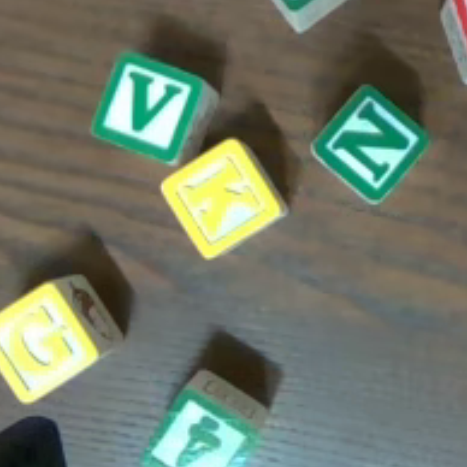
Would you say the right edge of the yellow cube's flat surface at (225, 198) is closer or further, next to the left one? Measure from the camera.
Closer
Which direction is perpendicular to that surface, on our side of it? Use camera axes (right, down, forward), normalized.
x=-0.15, y=0.04, z=-0.99
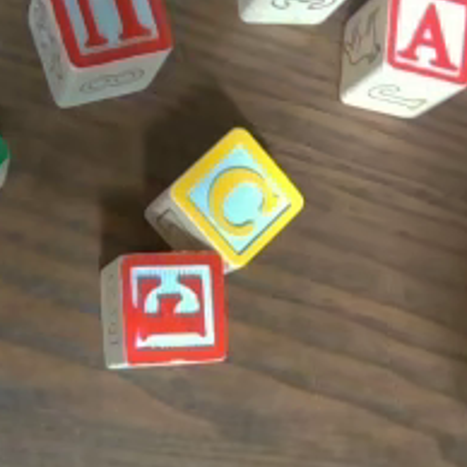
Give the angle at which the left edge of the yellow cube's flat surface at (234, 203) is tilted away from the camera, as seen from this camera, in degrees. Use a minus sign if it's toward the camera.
-21
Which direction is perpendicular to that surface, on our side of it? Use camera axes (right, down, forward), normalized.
x=0.34, y=-0.16, z=-0.92
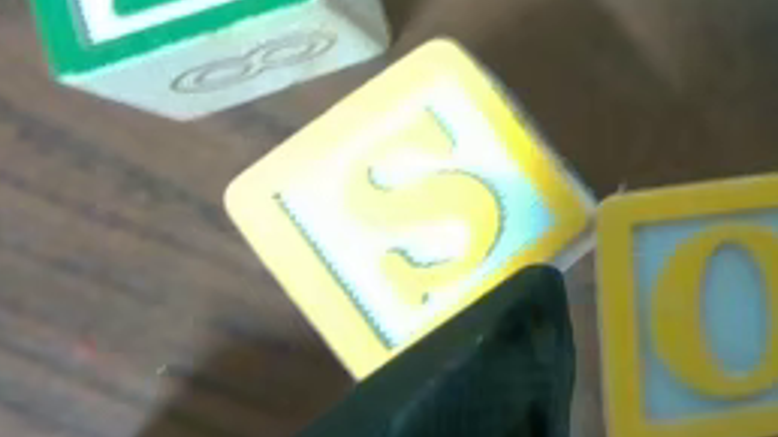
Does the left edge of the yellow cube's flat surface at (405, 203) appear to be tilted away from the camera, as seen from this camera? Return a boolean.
True
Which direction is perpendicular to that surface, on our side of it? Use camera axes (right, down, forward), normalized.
x=-0.25, y=-0.03, z=-0.97
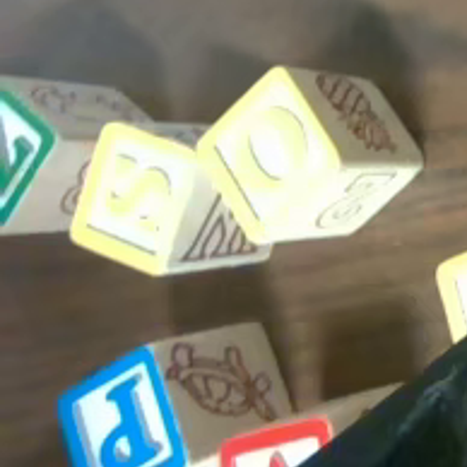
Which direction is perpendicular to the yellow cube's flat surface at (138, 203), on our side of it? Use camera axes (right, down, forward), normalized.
x=-0.70, y=0.03, z=-0.71
